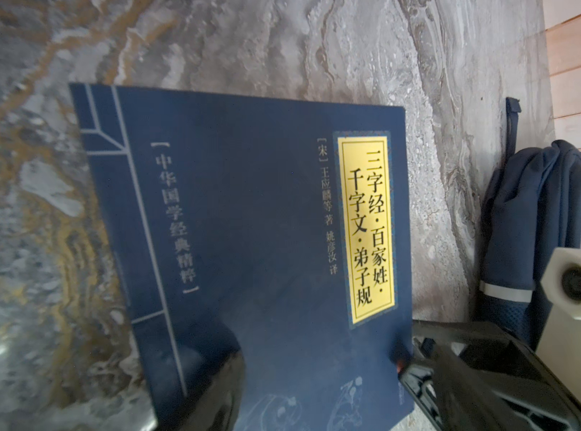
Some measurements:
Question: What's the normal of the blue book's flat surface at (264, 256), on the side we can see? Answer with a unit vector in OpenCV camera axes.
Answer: (0.39, 0.08, -0.92)

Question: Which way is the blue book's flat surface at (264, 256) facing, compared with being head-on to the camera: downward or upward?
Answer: down

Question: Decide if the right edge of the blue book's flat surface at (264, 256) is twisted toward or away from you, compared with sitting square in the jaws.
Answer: away

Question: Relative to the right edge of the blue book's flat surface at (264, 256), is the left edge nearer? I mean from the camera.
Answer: yep

